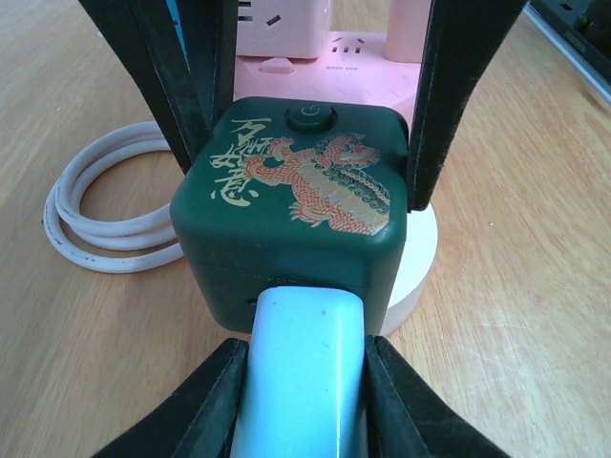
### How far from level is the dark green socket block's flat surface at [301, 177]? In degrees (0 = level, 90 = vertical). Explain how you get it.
Normal (right, down, forward): [-0.03, -0.64, -0.77]
Up: [-0.02, -0.64, -0.77]
Result: 1°

